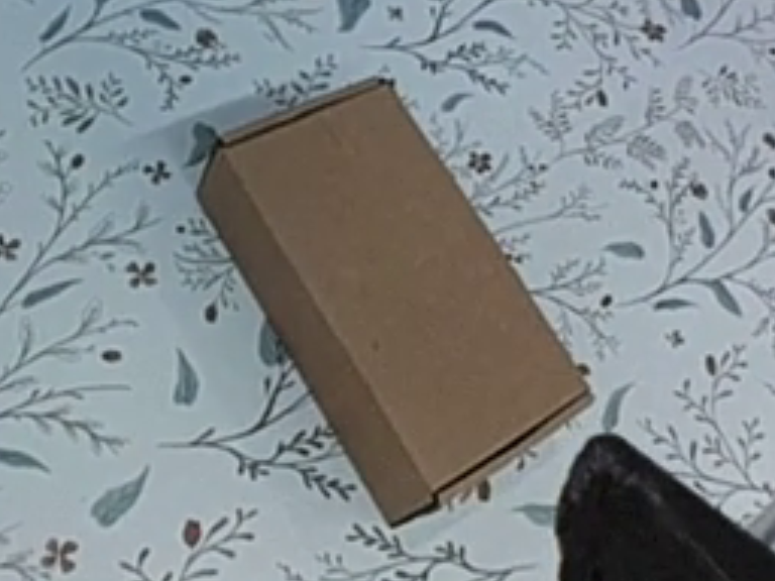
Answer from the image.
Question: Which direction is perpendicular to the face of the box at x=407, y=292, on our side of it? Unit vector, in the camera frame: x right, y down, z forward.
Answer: (0.33, -0.39, -0.86)

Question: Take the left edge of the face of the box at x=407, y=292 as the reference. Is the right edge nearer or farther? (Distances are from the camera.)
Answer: farther

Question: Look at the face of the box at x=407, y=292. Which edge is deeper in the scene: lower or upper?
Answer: the upper edge

